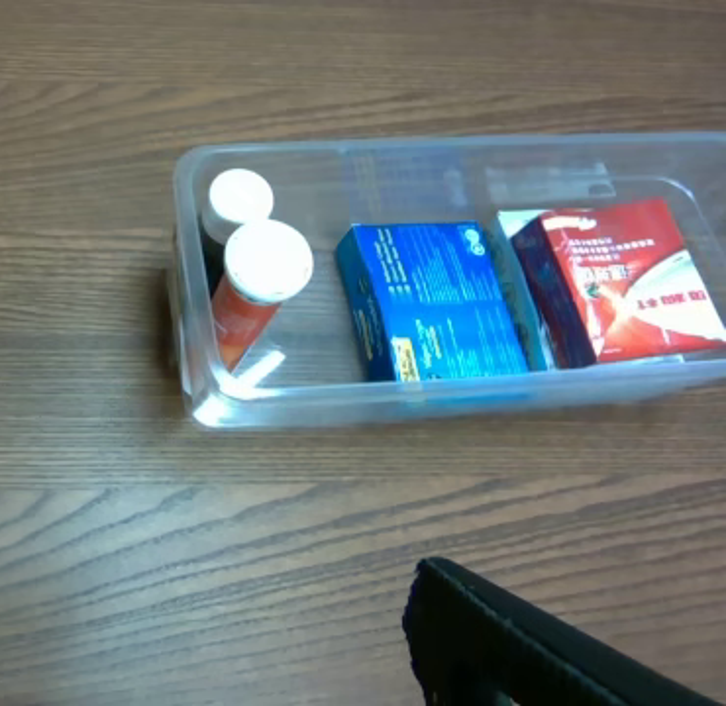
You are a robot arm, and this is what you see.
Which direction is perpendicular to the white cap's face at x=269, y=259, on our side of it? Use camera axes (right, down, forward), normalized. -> x=0.35, y=-0.31, z=-0.89
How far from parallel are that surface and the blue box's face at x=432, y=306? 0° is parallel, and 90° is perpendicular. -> 8°
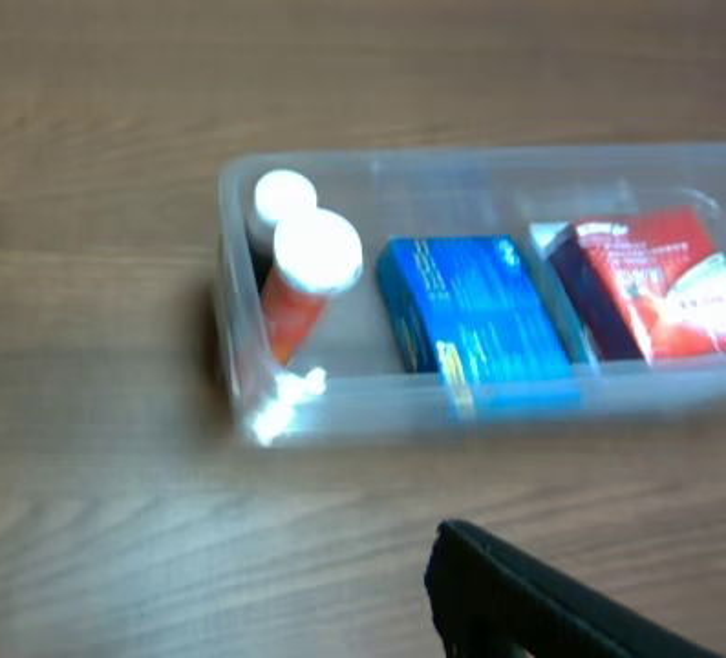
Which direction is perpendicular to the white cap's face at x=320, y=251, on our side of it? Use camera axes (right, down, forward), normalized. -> x=0.27, y=-0.43, z=-0.86
